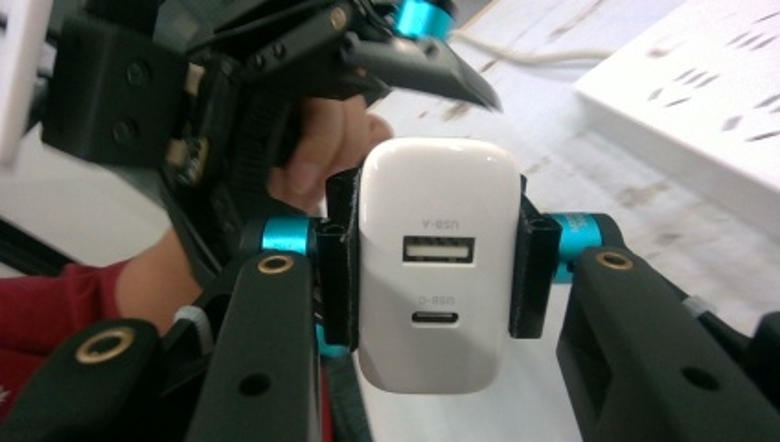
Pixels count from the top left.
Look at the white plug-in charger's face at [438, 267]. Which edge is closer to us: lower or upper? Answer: the upper edge
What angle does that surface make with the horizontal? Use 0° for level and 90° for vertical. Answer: 67°
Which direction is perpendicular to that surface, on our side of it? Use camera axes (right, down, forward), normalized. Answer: (-0.03, 0.18, -0.98)
